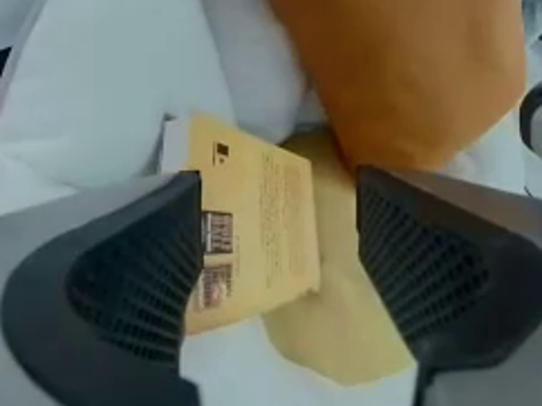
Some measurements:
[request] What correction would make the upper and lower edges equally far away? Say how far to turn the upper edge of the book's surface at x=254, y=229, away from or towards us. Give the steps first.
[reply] Normal (right, down, forward): x=0.86, y=-0.07, z=-0.50
Result: Turn it 3 degrees towards us.
